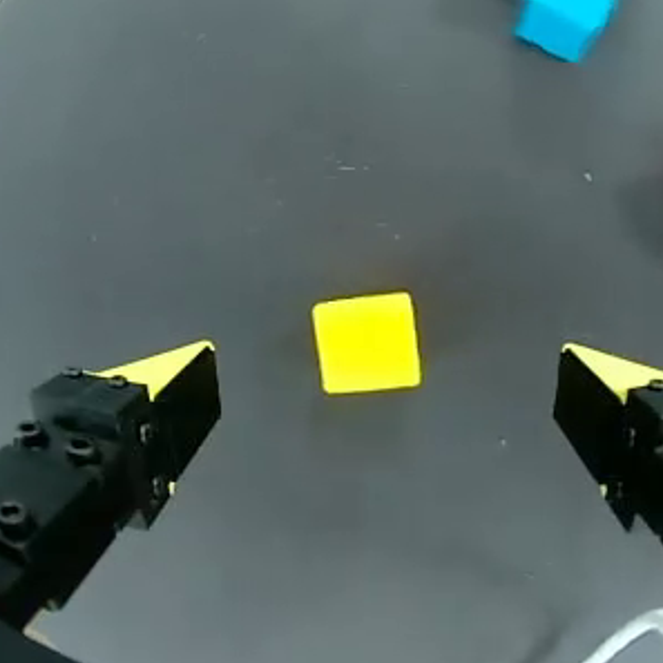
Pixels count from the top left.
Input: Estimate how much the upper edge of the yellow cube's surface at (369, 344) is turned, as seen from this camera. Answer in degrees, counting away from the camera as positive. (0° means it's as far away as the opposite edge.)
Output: -7
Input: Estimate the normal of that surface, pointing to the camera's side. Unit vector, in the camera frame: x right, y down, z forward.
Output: [-0.16, 0.10, -0.98]
